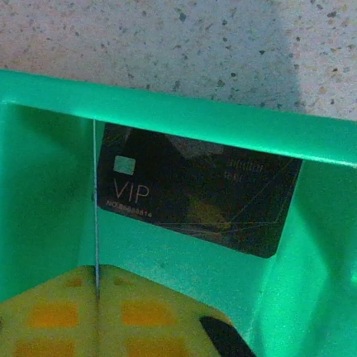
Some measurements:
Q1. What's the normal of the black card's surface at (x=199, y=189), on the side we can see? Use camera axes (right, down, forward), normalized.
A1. x=-0.20, y=0.24, z=-0.95

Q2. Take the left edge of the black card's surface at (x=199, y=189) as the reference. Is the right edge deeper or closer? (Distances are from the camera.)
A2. Closer.

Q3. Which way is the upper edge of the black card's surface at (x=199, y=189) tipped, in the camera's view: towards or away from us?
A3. Towards us.

